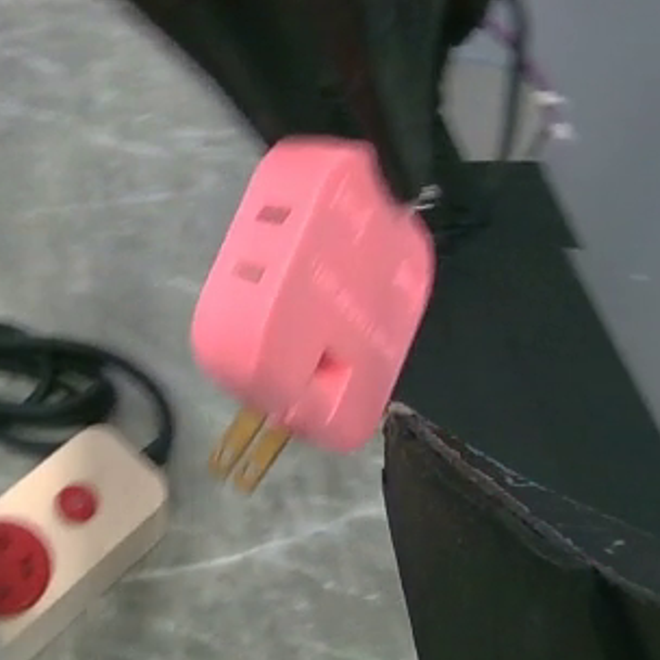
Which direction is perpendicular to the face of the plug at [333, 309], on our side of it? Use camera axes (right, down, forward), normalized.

(0.83, 0.19, -0.53)

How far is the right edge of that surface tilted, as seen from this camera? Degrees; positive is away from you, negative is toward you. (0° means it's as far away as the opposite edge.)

58

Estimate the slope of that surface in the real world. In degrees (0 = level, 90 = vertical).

65°

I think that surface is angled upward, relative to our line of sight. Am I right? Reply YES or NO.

NO

